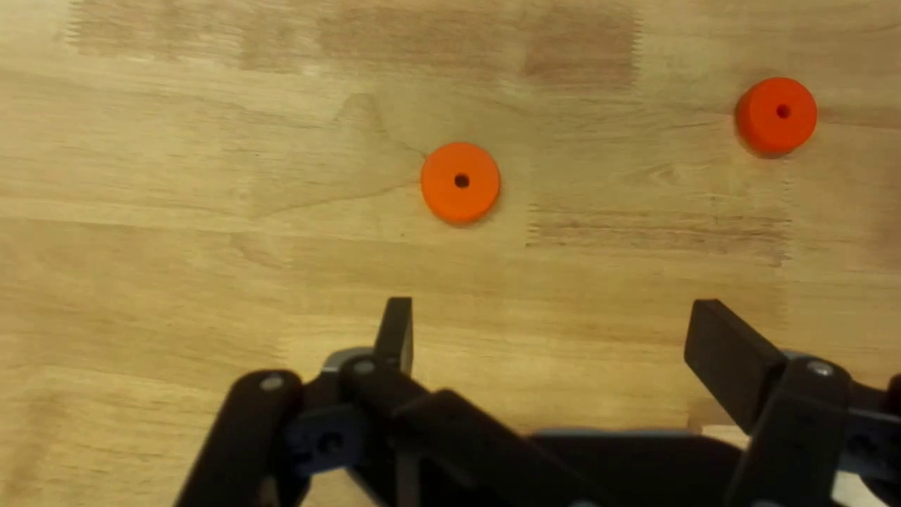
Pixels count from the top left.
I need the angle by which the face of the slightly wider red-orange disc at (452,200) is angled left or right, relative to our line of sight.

0 degrees.

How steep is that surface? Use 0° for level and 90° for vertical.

5 degrees.

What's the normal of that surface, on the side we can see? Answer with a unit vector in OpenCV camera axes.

(0.00, -0.04, -1.00)

